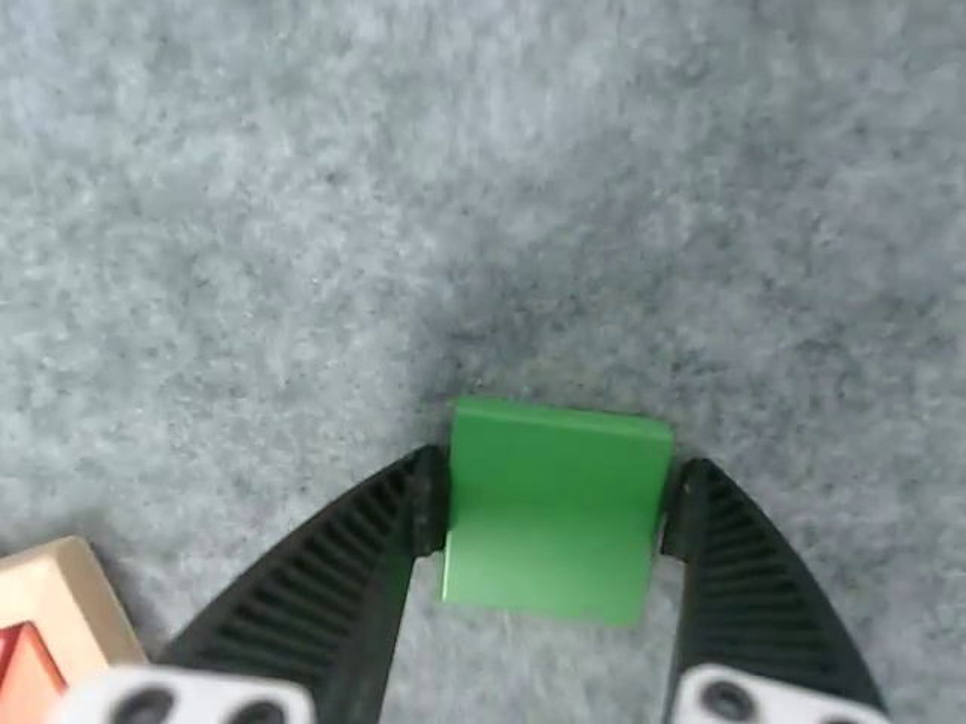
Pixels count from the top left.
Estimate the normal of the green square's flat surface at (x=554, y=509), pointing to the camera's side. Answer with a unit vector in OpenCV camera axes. (-0.06, 0.28, -0.96)
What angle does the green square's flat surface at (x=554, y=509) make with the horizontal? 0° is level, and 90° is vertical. 2 degrees.
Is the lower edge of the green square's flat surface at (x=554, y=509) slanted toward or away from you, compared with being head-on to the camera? Away.
